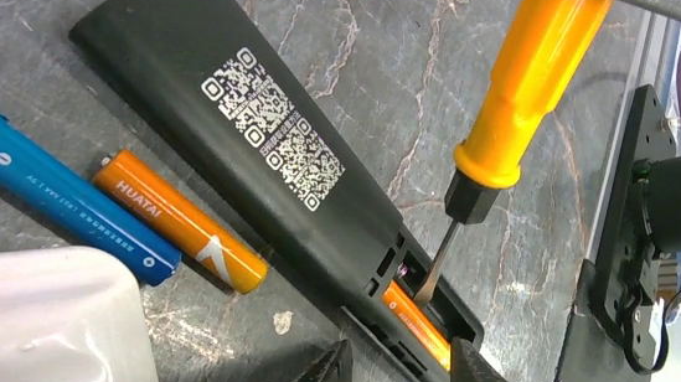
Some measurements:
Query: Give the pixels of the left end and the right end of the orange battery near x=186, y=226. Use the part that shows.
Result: x=104, y=160 and x=259, y=284
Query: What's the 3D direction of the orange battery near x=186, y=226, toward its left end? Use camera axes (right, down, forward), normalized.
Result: [-0.65, -0.68, -0.33]
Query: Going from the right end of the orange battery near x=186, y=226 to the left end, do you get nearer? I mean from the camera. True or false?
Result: True.
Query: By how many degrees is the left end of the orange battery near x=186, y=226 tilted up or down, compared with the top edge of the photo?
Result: 39 degrees up.
